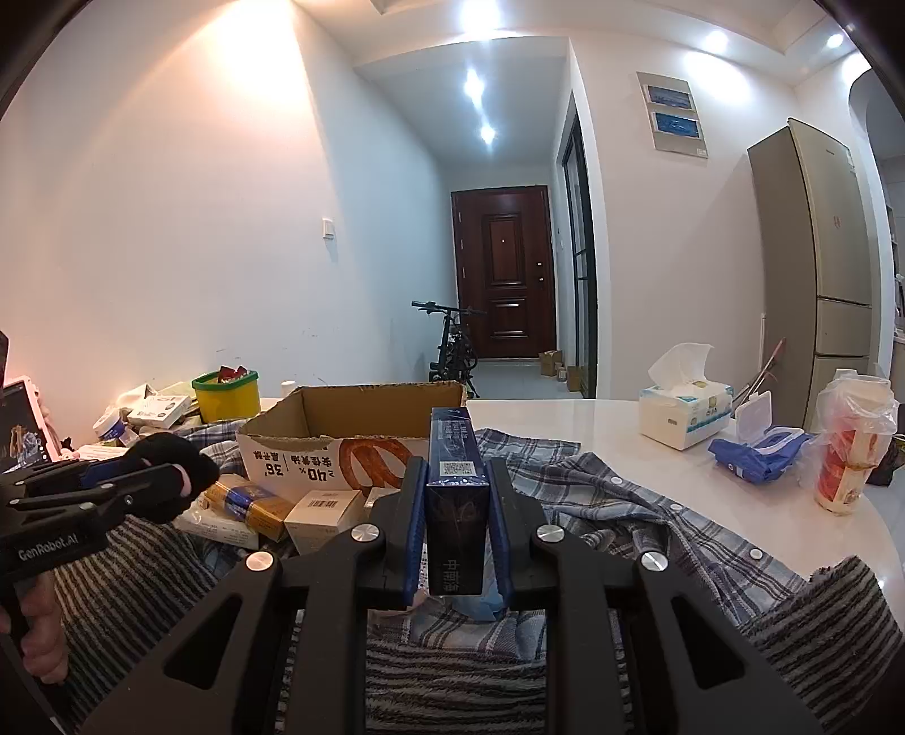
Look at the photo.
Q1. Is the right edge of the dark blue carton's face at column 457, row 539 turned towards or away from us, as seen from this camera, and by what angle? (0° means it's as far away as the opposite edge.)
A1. away by 4 degrees

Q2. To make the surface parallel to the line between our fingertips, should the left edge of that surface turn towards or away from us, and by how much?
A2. turn it away from us by 2 degrees

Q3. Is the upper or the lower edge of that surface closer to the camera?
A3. upper

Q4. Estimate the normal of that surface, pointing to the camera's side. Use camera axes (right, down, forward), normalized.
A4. x=0.04, y=0.13, z=-0.99

